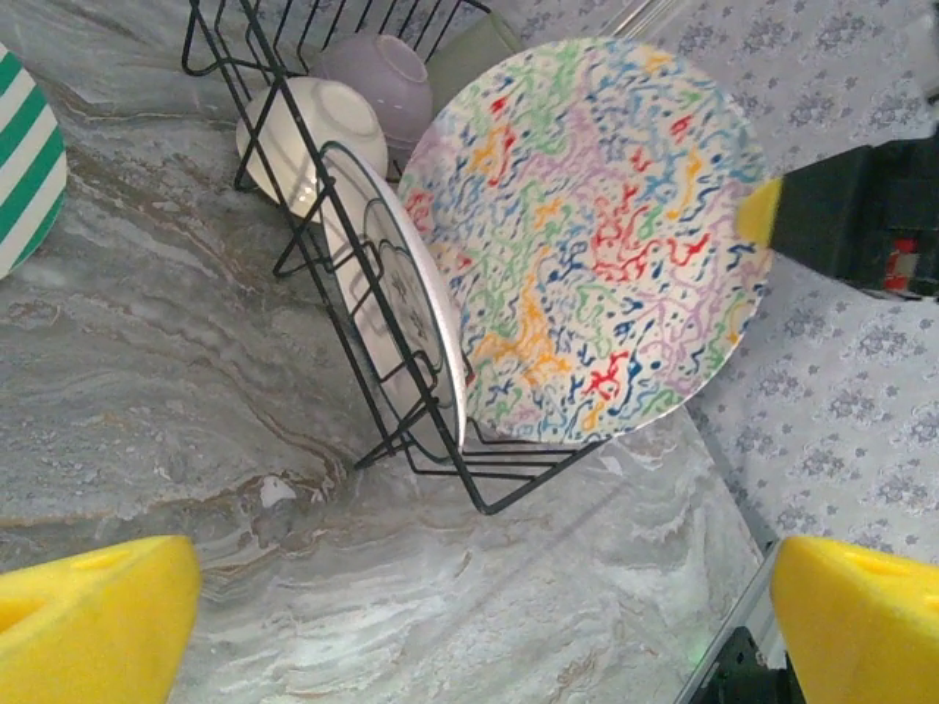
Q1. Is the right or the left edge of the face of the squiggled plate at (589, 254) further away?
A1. left

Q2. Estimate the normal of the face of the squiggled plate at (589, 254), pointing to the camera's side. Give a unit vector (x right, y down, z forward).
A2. (-0.53, -0.04, -0.85)

